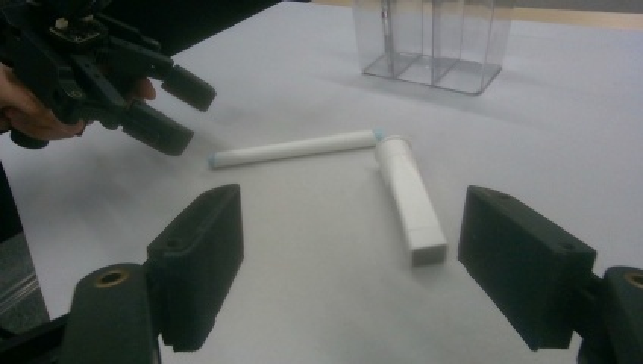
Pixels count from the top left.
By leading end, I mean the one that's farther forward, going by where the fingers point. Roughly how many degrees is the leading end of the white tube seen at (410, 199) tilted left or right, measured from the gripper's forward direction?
6° left.
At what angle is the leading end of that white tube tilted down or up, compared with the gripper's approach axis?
26° up.
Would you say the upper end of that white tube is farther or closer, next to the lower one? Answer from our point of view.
Farther.
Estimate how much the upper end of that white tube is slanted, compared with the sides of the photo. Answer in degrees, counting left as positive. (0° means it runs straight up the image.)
21
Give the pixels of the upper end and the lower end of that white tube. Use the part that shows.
(386, 137) and (435, 263)
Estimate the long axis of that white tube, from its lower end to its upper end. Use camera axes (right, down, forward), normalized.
x=-0.09, y=-0.69, z=0.72
